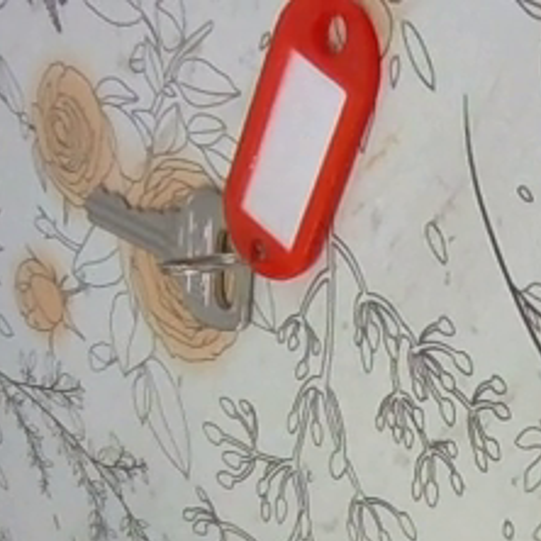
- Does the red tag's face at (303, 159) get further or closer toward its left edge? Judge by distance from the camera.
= Further.
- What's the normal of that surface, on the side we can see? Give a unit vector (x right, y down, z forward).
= (-0.76, 0.03, -0.65)
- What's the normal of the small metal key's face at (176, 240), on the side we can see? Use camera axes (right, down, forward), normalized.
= (-0.80, 0.01, -0.60)
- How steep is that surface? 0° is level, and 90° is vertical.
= 1 deg.
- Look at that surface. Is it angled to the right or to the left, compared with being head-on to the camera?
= Left.
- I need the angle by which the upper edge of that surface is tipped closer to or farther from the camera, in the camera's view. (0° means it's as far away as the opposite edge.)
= 0 deg.
